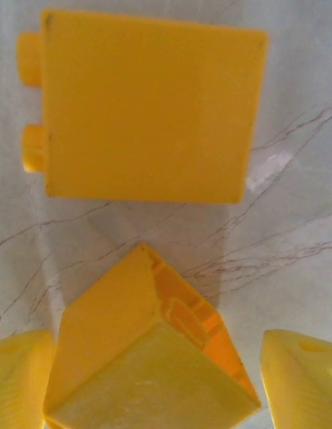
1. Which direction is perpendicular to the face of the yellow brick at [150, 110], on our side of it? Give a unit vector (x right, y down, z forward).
(0.14, 0.33, -0.93)
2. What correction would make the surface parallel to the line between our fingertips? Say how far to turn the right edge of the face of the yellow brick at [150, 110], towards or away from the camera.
Turn it towards the camera by 6 degrees
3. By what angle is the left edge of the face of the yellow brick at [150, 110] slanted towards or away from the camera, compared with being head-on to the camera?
Towards the camera by 6 degrees
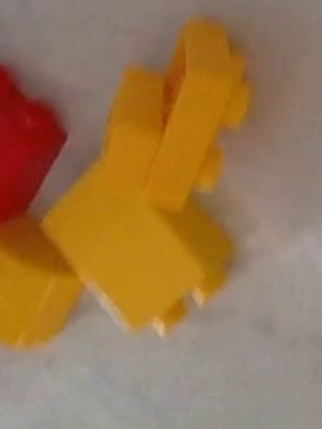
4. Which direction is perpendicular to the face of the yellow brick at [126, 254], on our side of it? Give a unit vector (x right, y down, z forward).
(-0.49, 0.35, -0.80)
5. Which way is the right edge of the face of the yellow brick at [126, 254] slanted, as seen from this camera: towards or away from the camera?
Towards the camera
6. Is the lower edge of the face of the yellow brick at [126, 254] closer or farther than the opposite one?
Farther
